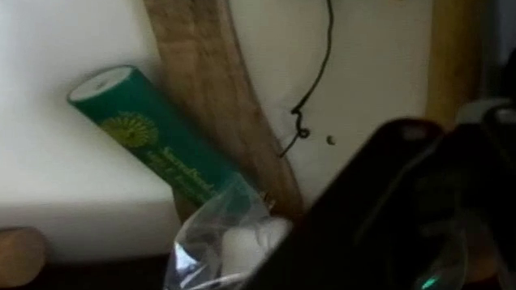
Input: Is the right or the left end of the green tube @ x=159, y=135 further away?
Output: The right end
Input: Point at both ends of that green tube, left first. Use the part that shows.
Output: x=96, y=72 and x=218, y=193
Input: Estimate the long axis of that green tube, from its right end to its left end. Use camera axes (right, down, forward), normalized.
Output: x=-0.54, y=-0.65, z=-0.54
